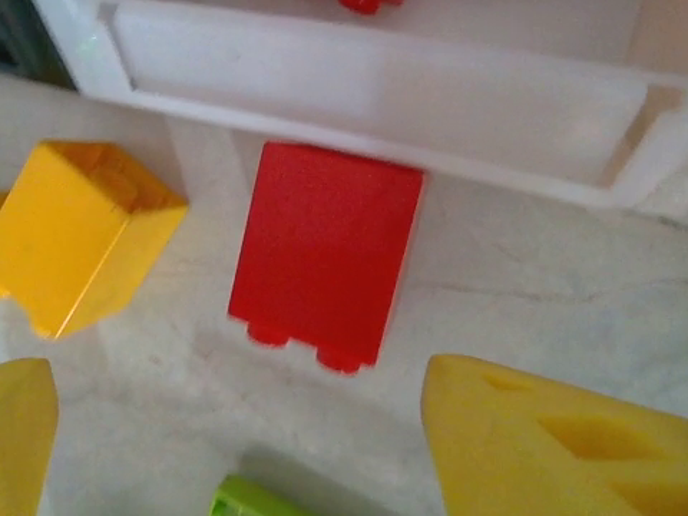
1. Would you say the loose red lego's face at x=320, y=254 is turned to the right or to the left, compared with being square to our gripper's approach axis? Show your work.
Normal (right, down, forward): x=-0.20, y=0.18, z=-0.96
Fingers: x=-0.17, y=-0.57, z=0.81
Result: Left
